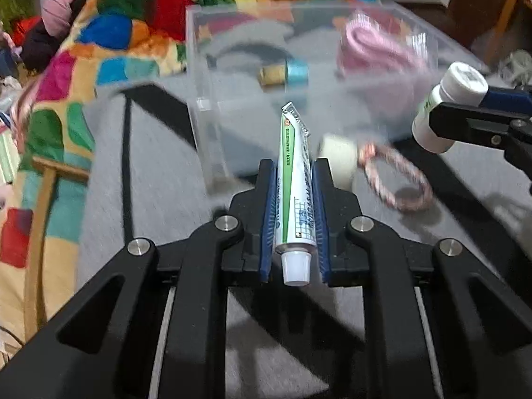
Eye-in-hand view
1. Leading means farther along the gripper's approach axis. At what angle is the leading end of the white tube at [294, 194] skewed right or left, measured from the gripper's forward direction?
left by 1 deg
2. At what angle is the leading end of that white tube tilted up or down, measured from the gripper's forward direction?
up by 19 deg
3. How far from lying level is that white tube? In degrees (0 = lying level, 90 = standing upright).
3 deg
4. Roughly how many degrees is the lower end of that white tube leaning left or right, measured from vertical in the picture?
right by 2 deg
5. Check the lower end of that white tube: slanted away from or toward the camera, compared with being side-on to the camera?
toward
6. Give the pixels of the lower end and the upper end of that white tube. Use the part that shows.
[297, 286] and [292, 102]
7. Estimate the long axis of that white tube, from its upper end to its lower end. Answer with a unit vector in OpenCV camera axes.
[-0.05, 0.82, -0.57]
